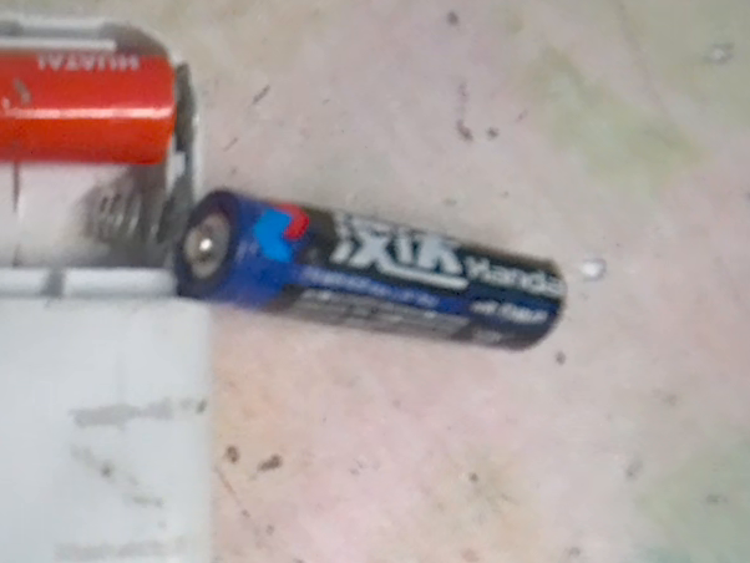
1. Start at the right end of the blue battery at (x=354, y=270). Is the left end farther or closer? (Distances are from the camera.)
closer
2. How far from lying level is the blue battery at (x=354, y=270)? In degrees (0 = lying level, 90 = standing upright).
6°
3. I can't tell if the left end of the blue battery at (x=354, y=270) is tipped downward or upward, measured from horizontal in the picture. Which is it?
upward
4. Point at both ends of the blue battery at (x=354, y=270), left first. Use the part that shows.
(x=176, y=234) and (x=562, y=313)
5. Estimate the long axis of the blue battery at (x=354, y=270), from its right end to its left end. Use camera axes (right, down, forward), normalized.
(-0.83, -0.21, -0.52)
